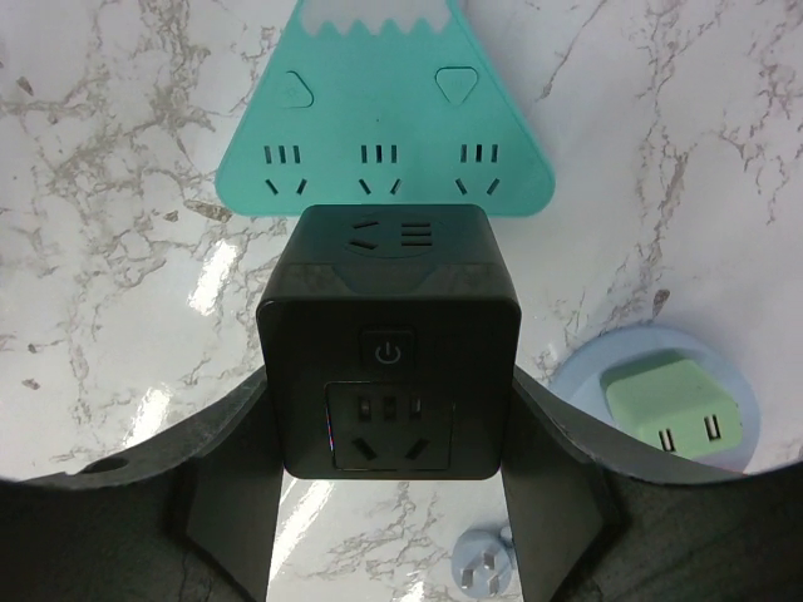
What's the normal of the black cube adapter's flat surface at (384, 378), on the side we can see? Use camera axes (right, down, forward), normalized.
[0.00, 0.50, -0.86]
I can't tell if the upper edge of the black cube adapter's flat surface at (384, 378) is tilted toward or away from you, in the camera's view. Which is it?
toward
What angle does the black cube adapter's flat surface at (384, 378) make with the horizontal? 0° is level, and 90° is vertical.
12°
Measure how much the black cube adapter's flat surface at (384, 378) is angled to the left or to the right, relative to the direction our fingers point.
1° left
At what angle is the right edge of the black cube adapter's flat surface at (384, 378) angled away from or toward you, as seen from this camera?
2° toward
